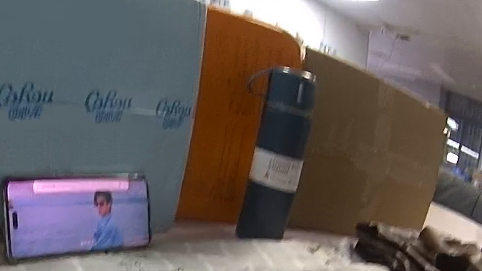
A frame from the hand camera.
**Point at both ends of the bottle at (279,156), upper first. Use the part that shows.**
(293,68) and (258,244)

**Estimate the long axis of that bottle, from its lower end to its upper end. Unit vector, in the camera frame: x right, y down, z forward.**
(0.20, -0.98, -0.09)

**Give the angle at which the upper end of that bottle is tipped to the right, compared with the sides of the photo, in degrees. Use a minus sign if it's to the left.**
11

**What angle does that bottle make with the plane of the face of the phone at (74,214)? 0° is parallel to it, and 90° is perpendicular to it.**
23 degrees

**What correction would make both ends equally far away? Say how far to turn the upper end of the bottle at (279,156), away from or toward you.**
Turn it away from me by 7 degrees

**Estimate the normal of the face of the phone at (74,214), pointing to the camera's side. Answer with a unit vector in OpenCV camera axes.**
(0.80, -0.18, -0.57)

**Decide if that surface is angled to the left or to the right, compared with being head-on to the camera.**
Right

